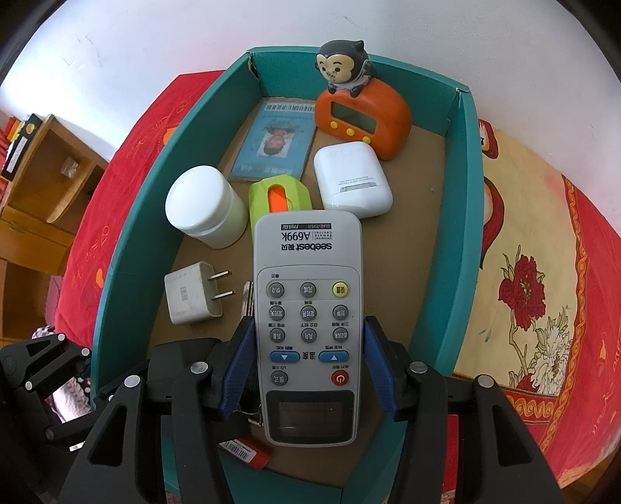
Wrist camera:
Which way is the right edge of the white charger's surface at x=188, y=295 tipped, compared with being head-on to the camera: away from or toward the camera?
Toward.
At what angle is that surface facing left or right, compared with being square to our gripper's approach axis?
7° left.
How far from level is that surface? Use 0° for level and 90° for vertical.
1°.
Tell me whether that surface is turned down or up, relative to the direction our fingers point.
Up.
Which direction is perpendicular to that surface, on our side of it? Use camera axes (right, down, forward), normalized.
[-0.11, -0.25, -0.96]
